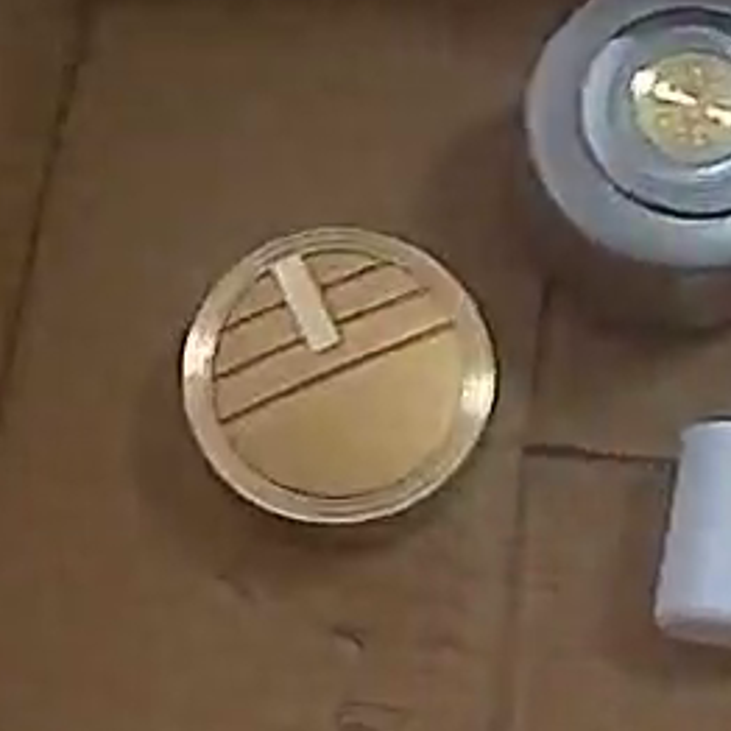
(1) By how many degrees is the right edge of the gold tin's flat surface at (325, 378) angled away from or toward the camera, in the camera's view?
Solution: Toward the camera by 5 degrees
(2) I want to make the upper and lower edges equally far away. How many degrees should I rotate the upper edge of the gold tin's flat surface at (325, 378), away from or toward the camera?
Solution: Turn it toward the camera by 15 degrees
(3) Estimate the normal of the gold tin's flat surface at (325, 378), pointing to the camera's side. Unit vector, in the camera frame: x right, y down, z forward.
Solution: (-0.06, -0.26, -0.96)
